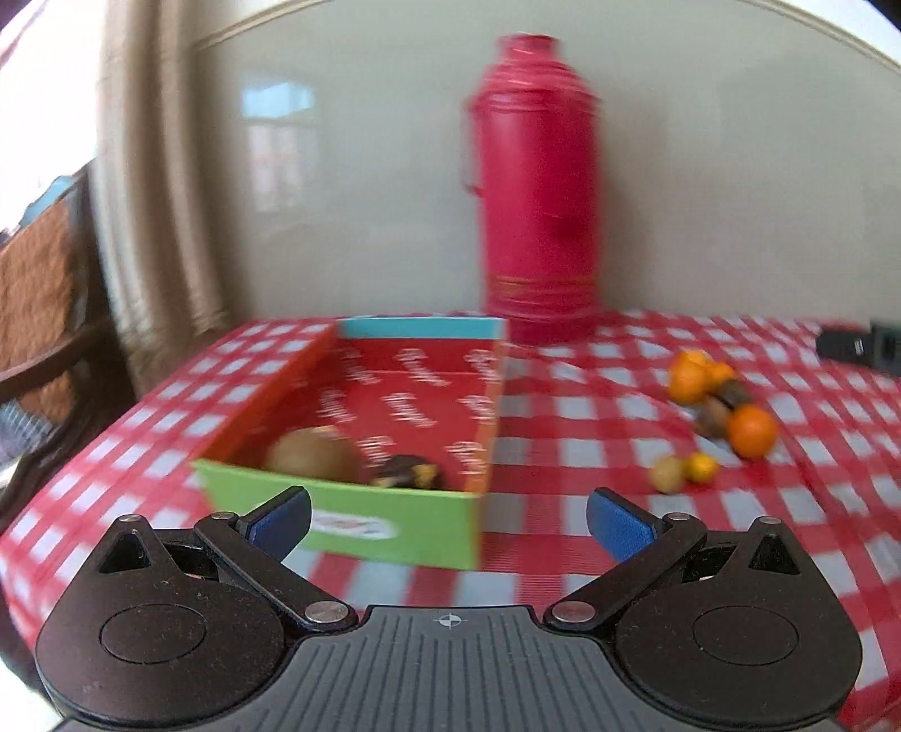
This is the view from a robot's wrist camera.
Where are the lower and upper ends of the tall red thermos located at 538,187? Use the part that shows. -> 540,345 and 525,33
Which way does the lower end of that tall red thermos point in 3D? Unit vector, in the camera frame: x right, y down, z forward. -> (0.08, 0.91, 0.42)
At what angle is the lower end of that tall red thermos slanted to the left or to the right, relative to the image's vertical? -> 3 degrees right
